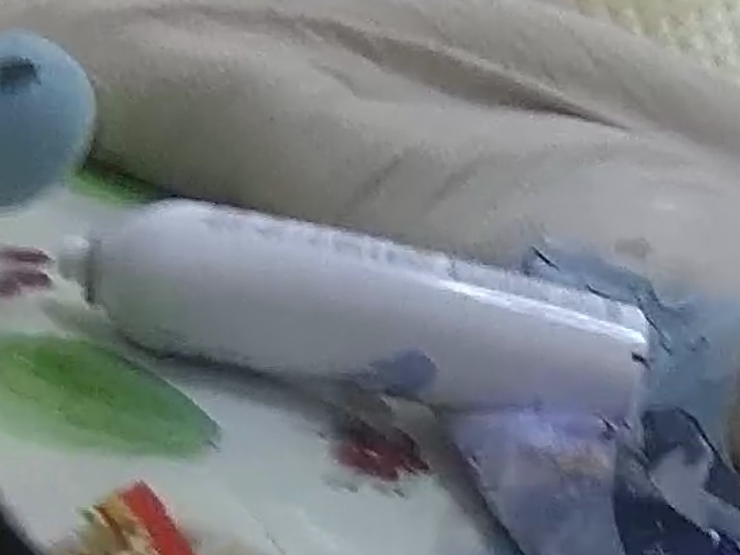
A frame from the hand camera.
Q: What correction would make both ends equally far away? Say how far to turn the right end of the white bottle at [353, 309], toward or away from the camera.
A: Turn it 2° away from the camera
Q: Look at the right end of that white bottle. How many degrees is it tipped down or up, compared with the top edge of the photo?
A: 12° down
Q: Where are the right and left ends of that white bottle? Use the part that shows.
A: [645, 380] and [60, 256]
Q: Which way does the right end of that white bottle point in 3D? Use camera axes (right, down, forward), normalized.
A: (0.97, 0.24, -0.03)
